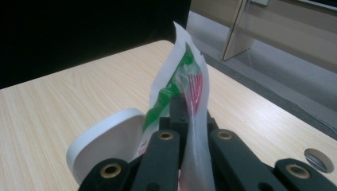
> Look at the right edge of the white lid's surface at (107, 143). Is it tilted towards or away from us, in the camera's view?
Away
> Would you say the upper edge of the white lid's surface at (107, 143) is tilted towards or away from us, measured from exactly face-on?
Towards
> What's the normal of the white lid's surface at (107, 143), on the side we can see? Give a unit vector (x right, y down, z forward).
[0.71, 0.54, -0.46]
